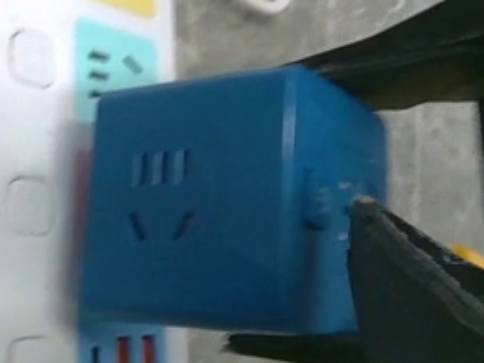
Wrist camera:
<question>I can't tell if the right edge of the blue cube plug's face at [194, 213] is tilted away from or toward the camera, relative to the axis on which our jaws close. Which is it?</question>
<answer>Toward.</answer>
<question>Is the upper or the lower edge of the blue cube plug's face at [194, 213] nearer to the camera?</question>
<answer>The lower edge.</answer>
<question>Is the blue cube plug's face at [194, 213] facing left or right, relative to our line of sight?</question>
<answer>Left.</answer>
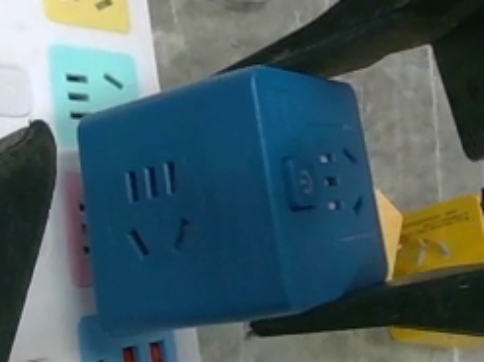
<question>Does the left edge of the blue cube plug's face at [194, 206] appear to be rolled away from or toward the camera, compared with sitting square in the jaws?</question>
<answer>Away.</answer>
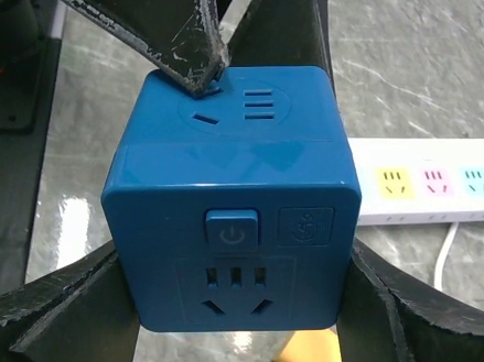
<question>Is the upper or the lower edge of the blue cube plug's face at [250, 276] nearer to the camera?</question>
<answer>The upper edge.</answer>
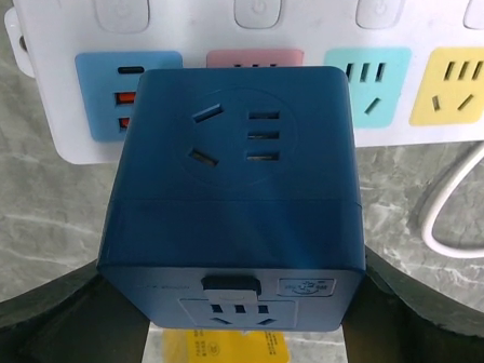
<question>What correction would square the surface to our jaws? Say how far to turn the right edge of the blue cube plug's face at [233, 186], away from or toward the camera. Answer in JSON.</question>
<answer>{"turn": "none", "degrees": 0}</answer>
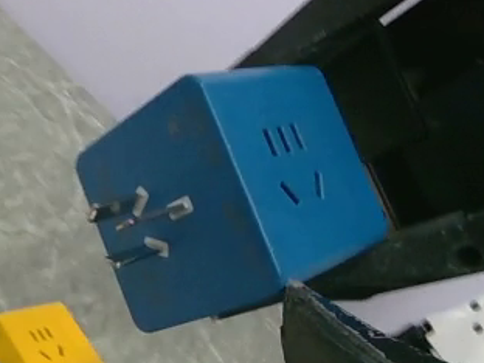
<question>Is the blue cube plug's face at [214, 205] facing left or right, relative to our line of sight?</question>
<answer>Left.</answer>
